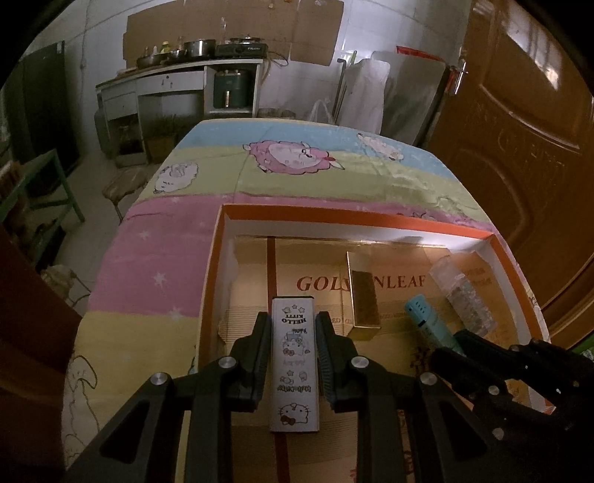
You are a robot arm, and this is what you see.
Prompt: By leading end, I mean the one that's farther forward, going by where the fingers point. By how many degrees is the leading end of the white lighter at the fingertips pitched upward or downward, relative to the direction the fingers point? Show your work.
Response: Ends: upper [291, 296]; lower [297, 432]
Axis, lower to upper (right, down, forward): [-0.05, -0.75, 0.66]
Fingers: [-0.02, -0.19, 0.98]
Result: 38 degrees up

